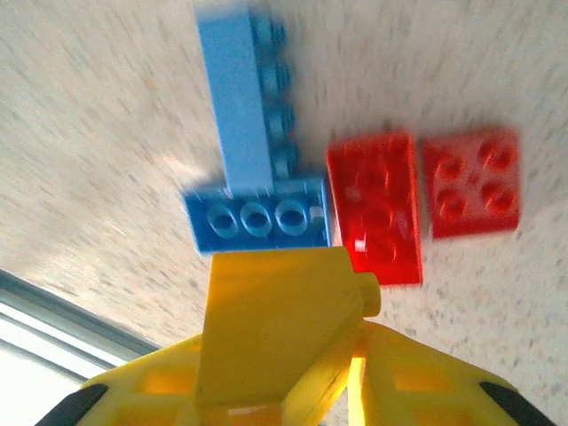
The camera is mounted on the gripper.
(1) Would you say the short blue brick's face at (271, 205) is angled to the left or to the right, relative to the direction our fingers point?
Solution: to the left
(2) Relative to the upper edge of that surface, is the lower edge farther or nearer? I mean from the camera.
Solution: farther
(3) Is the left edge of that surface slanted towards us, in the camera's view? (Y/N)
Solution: N
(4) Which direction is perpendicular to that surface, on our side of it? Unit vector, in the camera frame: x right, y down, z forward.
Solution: [-0.21, 0.38, -0.90]
